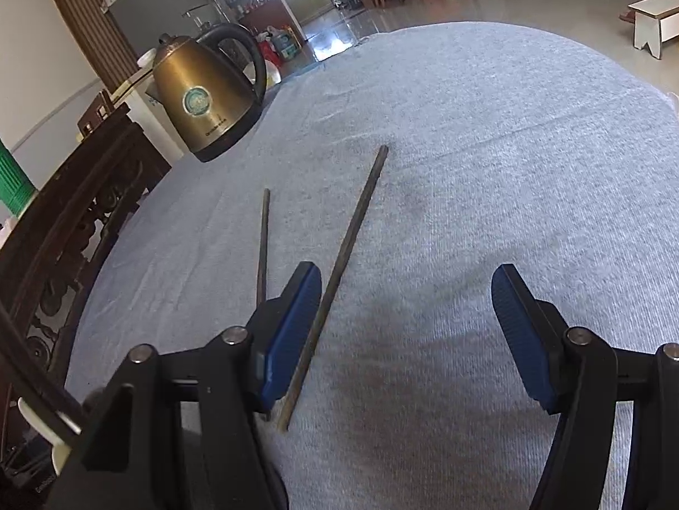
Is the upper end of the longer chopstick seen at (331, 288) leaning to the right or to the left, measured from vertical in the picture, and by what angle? 20° to the right
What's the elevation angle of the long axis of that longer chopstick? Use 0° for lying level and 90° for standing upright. 2°
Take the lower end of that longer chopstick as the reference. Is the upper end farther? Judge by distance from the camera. Yep
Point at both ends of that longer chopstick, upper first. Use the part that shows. (386, 145) and (281, 430)
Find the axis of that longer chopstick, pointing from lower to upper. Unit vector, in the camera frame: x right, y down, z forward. x=0.33, y=-0.84, z=0.42
